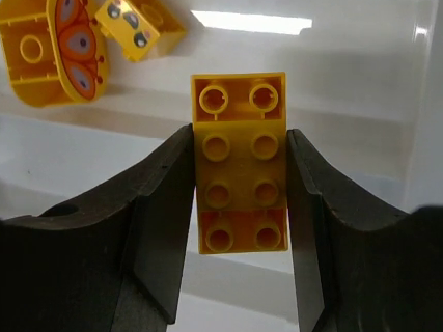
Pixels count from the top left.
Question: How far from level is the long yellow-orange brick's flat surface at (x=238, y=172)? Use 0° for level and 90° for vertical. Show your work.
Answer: Normal (right, down, forward): x=-0.09, y=0.26, z=-0.96
Up: x=-0.31, y=0.37, z=-0.88
Result: 15°

